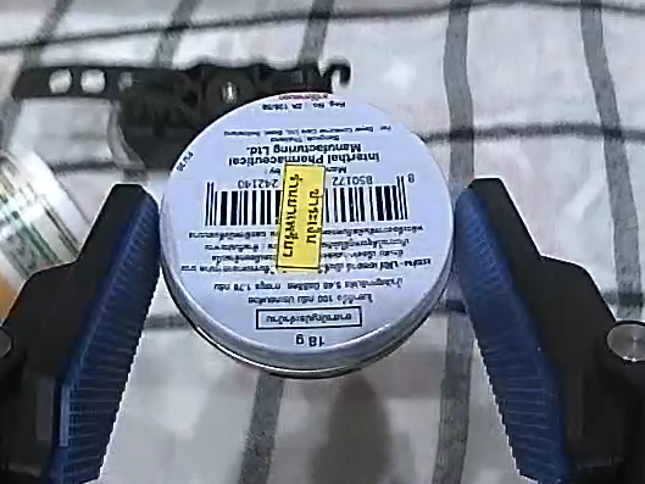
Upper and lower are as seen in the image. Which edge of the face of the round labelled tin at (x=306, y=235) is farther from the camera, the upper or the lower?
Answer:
The upper edge.
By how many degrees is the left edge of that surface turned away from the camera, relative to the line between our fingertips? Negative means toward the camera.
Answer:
2
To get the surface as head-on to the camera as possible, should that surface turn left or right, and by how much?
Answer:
Turn it 2 degrees right.
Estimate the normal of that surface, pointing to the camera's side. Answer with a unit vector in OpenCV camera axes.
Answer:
(-0.01, -0.27, -0.96)
